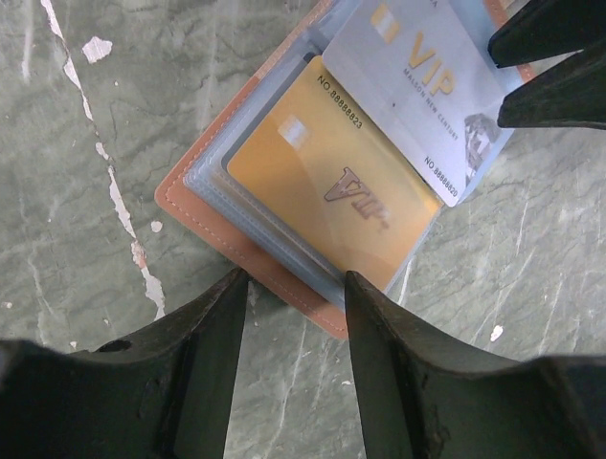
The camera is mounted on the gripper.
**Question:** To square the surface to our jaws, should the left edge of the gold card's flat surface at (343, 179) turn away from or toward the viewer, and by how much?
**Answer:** turn it away from the viewer by 22°

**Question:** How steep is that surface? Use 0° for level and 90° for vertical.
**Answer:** 2°

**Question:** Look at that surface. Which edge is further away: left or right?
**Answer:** the right edge

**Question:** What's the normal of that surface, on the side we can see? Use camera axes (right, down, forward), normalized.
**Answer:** x=0.37, y=0.20, z=-0.91

